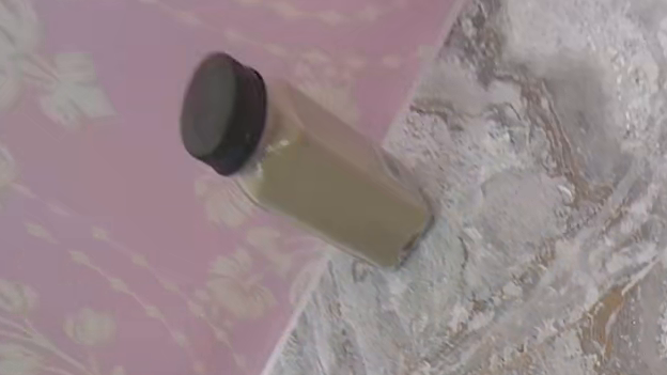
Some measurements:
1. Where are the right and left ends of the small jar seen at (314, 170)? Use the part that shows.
(420, 242) and (188, 84)
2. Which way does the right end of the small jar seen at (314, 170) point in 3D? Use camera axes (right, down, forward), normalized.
(0.76, 0.42, 0.50)
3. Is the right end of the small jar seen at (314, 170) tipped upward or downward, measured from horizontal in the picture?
down
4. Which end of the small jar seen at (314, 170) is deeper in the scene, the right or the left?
right
